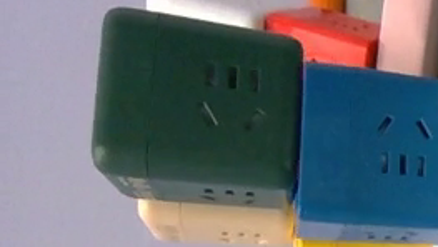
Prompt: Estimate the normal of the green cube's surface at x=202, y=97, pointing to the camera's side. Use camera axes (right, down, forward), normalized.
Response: x=-0.05, y=-0.14, z=-0.99

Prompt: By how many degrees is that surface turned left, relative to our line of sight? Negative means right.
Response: 4

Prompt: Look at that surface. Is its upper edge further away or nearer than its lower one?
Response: further away

